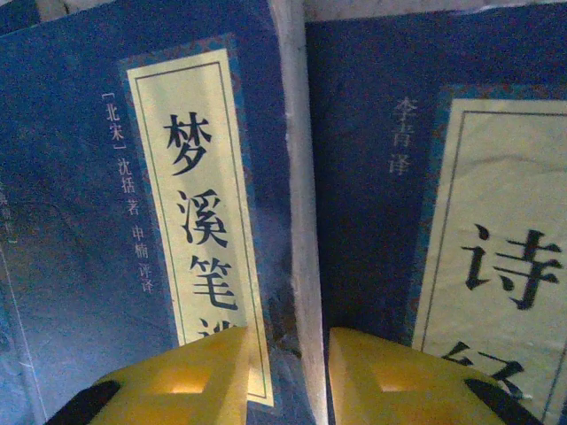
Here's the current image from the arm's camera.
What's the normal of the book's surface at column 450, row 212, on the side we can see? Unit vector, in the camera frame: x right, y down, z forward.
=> [-0.42, 0.24, -0.88]
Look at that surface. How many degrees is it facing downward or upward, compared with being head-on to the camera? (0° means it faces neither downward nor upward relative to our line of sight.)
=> 14 deg down
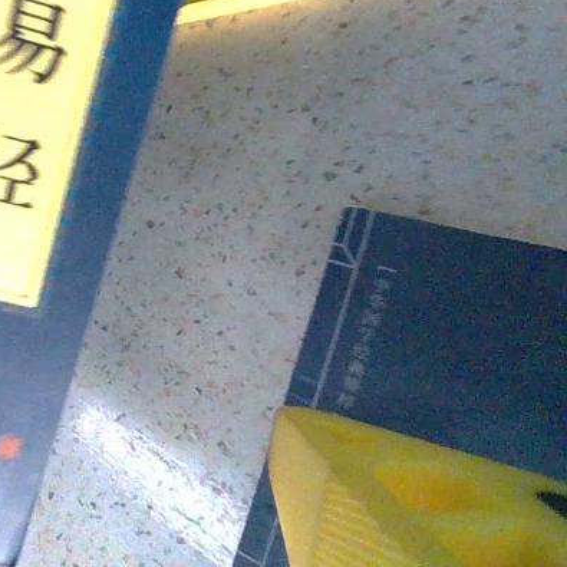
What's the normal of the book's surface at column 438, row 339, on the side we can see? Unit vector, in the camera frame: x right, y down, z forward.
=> [-0.40, -0.11, -0.91]
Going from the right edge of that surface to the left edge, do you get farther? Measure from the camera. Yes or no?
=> Yes
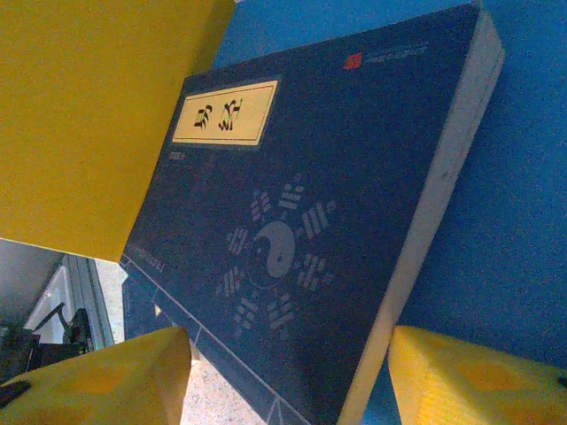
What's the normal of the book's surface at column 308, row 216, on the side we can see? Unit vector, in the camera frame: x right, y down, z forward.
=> [-0.72, -0.26, -0.64]
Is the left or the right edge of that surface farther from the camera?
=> Left
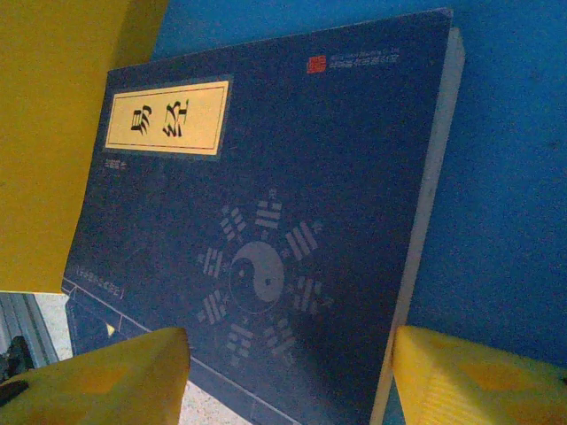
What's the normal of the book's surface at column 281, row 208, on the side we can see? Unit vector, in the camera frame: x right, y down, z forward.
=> [-0.59, -0.13, -0.79]
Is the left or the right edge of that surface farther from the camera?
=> Left
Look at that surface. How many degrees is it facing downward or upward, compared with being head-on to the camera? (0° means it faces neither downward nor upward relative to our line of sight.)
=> 10 deg up
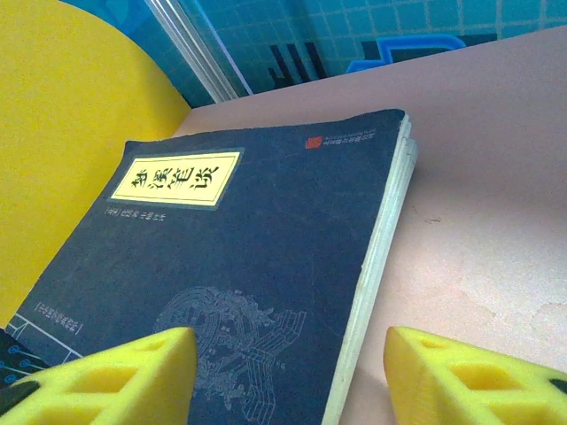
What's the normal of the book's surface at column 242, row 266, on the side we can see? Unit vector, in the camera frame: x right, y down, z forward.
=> [-0.47, -0.51, -0.72]
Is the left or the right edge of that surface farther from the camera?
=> Left
